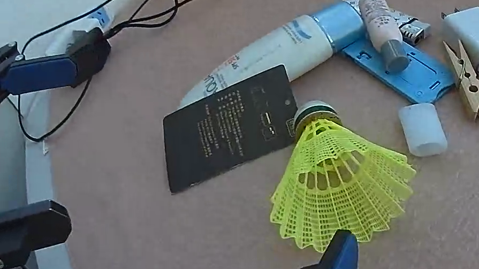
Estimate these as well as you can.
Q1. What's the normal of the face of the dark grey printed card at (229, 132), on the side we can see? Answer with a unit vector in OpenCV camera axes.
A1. (-0.32, -0.16, -0.94)

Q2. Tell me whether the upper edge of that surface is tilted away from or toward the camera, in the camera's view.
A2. Away

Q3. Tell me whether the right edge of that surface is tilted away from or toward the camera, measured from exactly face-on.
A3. Toward

